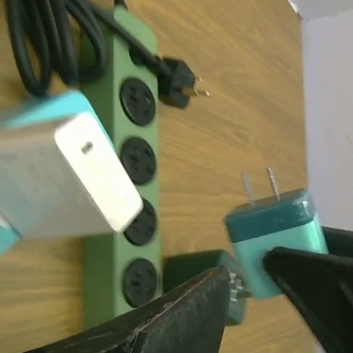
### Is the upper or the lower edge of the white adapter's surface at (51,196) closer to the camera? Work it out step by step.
Normal (right, down, forward): x=-0.41, y=0.52, z=-0.75
Result: upper

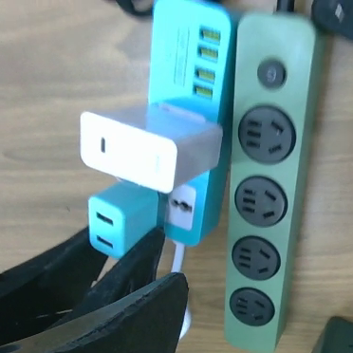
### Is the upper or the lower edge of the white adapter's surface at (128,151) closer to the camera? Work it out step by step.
Normal (right, down, forward): x=-0.46, y=0.28, z=-0.84
Result: upper

